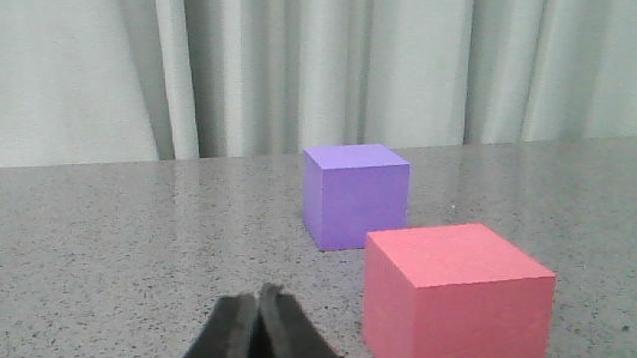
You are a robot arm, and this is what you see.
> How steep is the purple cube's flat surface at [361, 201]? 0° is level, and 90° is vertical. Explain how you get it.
Normal (right, down, forward): x=0.22, y=0.29, z=-0.93
Up: x=0.01, y=-0.96, z=-0.29
Result: 90 degrees.
